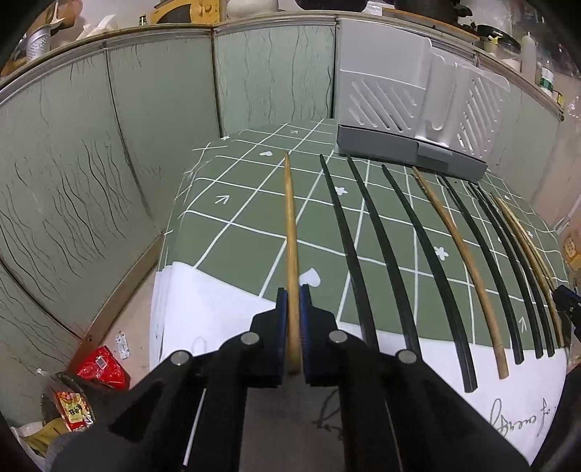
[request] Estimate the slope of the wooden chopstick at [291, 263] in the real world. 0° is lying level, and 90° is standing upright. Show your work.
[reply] Ends: lower [295, 375]; upper [287, 151]
Axis, upper to lower (right, down, forward): [0.02, 0.69, -0.72]
Up: [0.01, -0.70, -0.71]
Result: 2°
